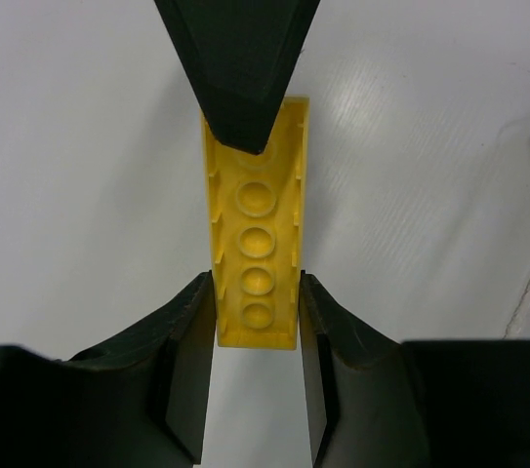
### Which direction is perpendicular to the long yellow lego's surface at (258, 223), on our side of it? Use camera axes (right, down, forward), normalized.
x=-0.08, y=0.40, z=-0.91

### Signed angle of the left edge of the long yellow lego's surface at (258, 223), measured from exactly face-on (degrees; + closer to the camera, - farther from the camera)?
-6

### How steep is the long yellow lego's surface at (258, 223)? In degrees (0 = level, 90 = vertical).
27 degrees

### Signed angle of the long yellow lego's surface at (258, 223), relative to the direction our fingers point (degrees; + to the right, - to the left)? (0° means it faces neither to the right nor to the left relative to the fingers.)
-4

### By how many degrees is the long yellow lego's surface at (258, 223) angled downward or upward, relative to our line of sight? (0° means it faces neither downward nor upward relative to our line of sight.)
downward by 22 degrees

